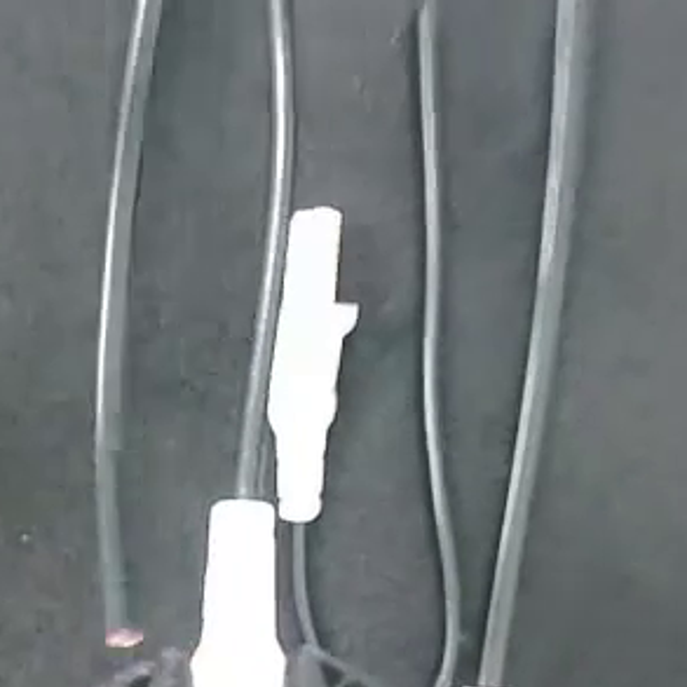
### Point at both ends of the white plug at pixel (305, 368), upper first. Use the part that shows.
(317, 206) and (294, 521)

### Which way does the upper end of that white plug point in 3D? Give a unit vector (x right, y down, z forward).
(0.08, -1.00, -0.05)

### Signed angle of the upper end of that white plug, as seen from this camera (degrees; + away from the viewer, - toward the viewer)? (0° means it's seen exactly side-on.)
-4

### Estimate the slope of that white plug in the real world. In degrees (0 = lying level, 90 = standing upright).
5°

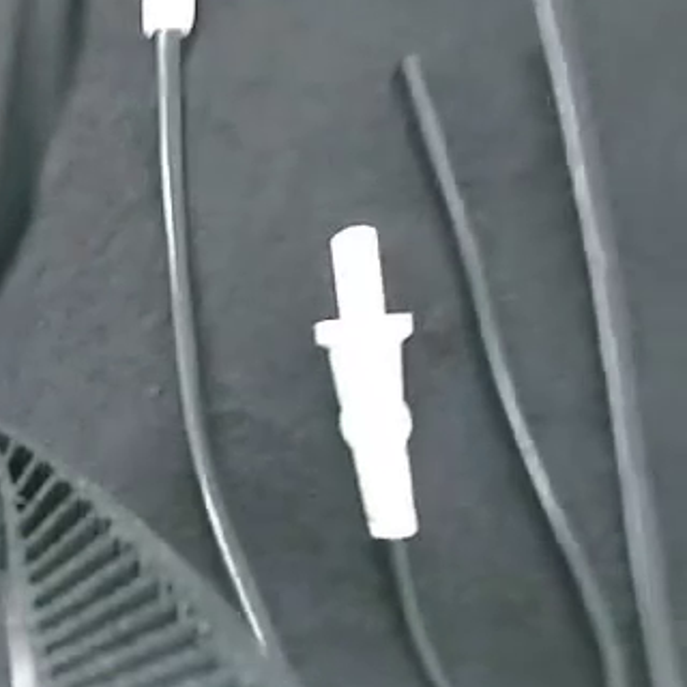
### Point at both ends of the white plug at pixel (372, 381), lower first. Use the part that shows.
(394, 539) and (350, 227)

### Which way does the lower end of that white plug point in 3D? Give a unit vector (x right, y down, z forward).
(0.12, 0.98, -0.14)

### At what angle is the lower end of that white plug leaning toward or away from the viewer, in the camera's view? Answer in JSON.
{"direction": "toward", "degrees": 6}

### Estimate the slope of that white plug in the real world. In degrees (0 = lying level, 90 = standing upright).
3°

